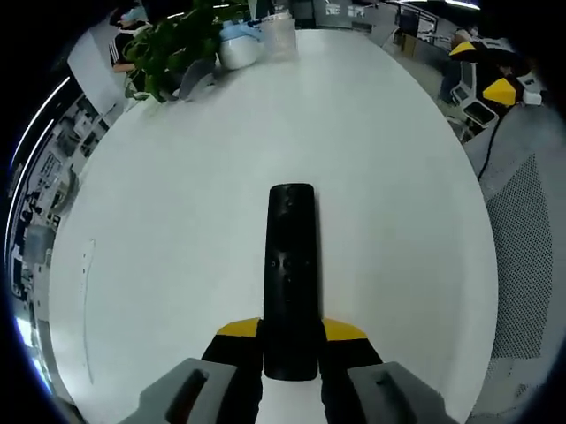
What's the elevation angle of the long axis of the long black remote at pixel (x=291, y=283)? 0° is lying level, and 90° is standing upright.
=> 0 degrees.
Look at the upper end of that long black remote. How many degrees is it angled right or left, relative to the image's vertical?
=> Right by 1 degree.
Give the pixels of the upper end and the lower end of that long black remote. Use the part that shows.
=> (x=292, y=183) and (x=290, y=380)
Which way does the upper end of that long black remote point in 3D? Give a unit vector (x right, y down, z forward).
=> (0.03, -0.89, 0.45)
